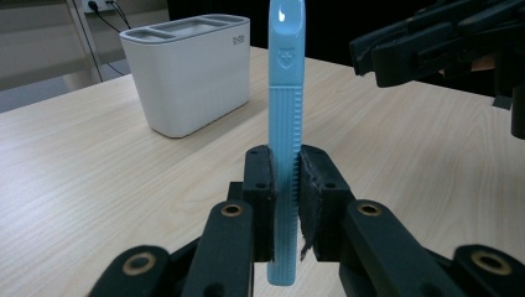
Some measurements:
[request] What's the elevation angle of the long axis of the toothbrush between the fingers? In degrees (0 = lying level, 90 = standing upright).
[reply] 73 degrees.
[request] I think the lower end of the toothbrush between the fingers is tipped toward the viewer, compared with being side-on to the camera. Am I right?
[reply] No.
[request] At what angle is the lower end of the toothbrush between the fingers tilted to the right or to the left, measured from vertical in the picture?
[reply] 0 degrees.
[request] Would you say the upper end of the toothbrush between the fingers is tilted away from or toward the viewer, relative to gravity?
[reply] Away.
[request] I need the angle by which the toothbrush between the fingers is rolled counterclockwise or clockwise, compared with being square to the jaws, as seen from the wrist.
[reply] CCW by 2 degrees.
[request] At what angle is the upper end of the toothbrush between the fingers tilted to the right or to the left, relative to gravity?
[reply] Left by 4 degrees.
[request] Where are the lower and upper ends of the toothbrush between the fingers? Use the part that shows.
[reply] (286, 285) and (285, 0)
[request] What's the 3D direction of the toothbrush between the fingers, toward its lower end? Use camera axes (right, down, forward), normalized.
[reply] (0.03, 0.95, 0.32)
